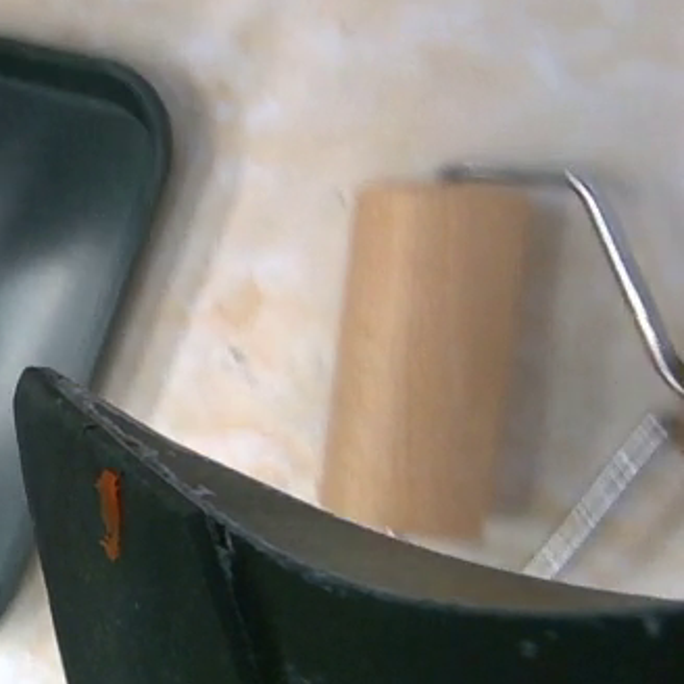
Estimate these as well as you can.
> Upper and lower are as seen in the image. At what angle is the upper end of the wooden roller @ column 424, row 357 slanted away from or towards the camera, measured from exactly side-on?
4 degrees towards
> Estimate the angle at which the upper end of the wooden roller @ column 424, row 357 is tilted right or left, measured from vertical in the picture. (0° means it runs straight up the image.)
6 degrees right
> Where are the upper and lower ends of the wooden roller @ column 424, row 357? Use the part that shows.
column 442, row 181 and column 405, row 535
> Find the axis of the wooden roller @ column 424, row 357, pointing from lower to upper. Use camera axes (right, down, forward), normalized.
x=0.11, y=-0.99, z=-0.06
